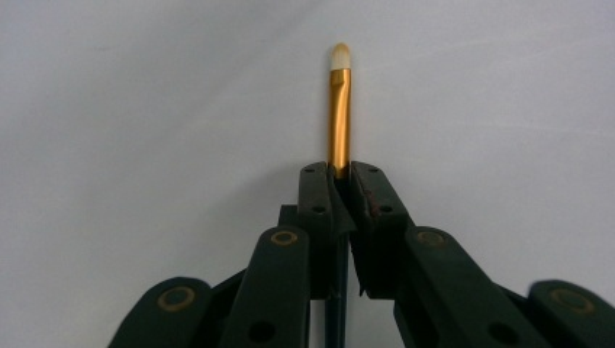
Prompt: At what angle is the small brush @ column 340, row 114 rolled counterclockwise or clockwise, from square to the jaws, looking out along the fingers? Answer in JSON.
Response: {"direction": "none", "degrees": 0}

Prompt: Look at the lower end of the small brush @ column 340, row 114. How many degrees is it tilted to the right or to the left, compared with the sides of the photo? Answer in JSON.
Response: {"direction": "none", "degrees": 0}

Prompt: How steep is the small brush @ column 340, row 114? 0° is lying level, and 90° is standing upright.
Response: 1 degree

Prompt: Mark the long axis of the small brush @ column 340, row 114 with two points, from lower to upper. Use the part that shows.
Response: column 339, row 179 and column 340, row 44

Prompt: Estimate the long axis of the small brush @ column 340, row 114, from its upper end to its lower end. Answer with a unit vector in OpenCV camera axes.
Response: [0.00, 1.00, 0.06]

